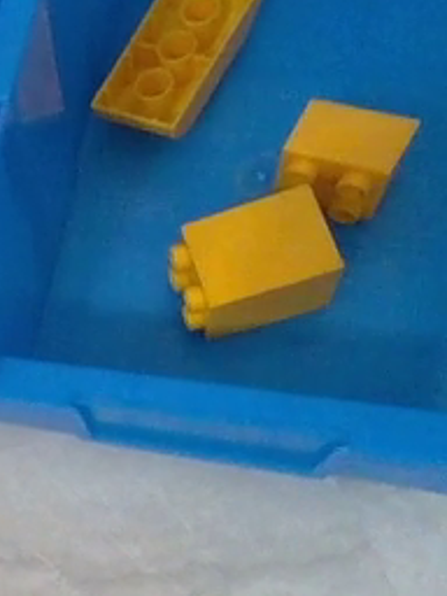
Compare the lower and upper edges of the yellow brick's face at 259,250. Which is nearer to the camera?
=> The lower edge
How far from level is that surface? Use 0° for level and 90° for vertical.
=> 1°
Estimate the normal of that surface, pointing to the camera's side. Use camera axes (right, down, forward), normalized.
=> x=0.03, y=-0.38, z=-0.92
